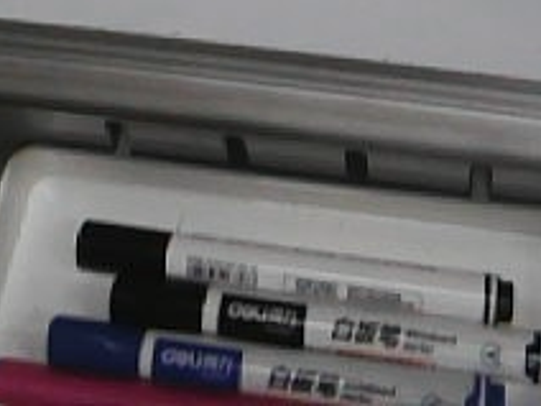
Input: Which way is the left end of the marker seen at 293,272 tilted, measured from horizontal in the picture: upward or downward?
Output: up
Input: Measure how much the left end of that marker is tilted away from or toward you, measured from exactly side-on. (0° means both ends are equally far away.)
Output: 8 deg away
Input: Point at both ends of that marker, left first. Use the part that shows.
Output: 76,241 and 512,304
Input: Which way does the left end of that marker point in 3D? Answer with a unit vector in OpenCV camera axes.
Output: [-0.98, -0.13, 0.16]
